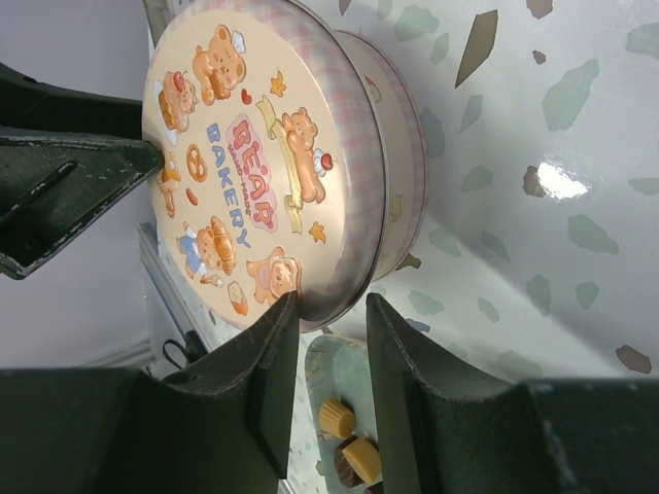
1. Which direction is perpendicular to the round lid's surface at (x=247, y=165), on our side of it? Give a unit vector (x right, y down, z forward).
[-0.66, 0.25, -0.71]
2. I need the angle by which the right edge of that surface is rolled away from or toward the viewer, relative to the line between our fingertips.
40 degrees toward
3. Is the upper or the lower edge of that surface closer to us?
Upper
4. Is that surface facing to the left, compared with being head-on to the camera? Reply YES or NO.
YES
